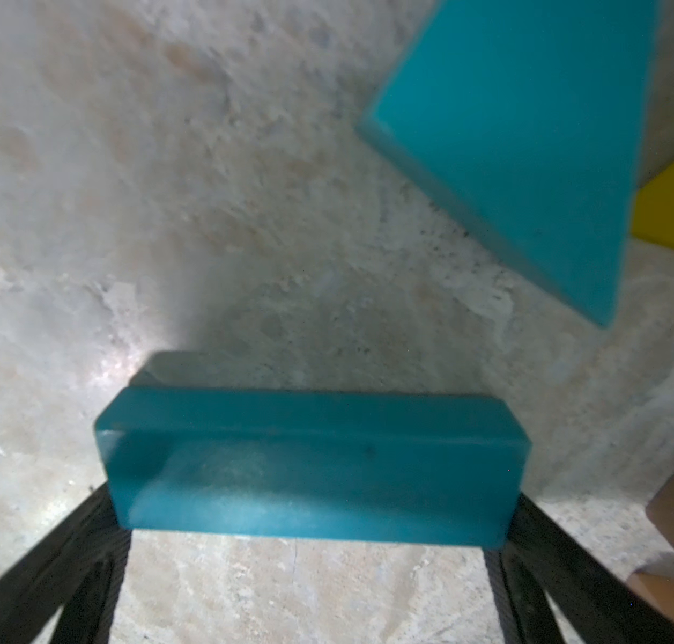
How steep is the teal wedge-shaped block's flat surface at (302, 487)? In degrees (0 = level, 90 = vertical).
3°
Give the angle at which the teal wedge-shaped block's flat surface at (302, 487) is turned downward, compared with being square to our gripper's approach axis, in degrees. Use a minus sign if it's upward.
-5
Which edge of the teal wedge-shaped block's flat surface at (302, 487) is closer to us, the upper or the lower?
upper
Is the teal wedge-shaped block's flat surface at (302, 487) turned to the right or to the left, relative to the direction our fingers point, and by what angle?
4° left
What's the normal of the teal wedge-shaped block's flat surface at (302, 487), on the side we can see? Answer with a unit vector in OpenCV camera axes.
x=0.01, y=0.36, z=-0.93
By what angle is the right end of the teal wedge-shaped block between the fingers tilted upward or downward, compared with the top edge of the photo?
1° down
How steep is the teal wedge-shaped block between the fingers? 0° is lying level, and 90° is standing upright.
2°
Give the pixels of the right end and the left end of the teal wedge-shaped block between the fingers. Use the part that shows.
(535, 474) and (87, 464)
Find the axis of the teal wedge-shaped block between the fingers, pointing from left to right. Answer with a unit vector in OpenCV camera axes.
x=1.00, y=-0.01, z=0.01
